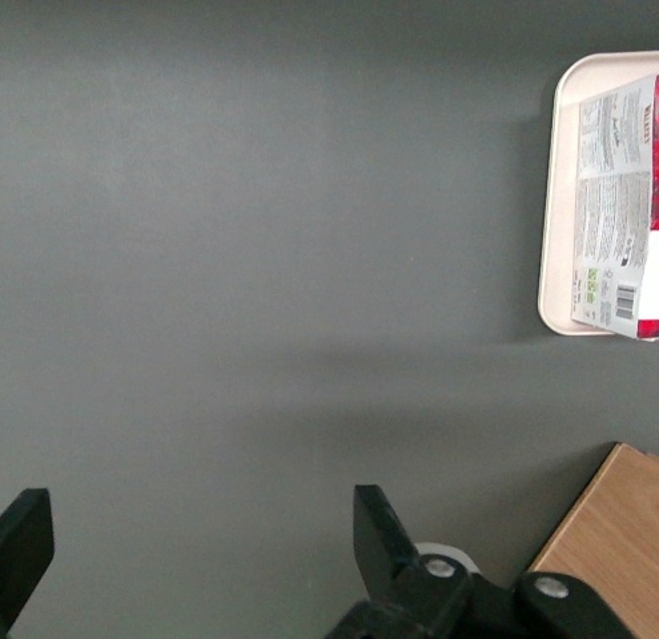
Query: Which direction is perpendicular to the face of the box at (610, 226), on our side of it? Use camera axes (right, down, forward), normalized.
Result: (-0.99, 0.04, -0.12)
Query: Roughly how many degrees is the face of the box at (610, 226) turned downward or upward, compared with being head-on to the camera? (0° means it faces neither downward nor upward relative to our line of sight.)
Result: 0°.
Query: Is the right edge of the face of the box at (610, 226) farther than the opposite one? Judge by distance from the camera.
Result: No.
